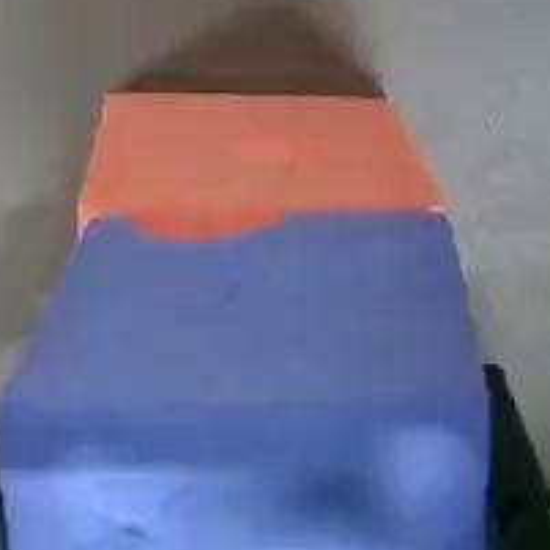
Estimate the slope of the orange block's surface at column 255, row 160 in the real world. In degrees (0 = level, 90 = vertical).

88°

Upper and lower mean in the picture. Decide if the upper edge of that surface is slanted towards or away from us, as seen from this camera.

away from us

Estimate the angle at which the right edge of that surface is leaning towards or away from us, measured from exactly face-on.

away from us by 3°

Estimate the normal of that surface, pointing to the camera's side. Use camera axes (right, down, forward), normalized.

(0.02, -0.90, -0.43)

